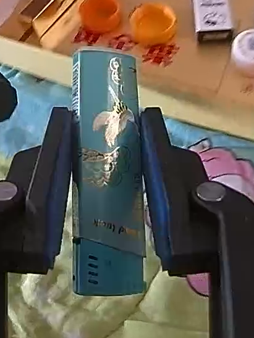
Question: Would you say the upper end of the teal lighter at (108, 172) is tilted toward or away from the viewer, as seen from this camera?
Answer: away

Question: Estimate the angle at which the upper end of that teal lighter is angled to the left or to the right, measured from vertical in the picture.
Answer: 1 degree left

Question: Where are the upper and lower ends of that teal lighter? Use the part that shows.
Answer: (105, 47) and (111, 296)

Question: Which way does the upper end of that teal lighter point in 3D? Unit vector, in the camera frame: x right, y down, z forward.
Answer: x=-0.04, y=-0.99, z=0.16

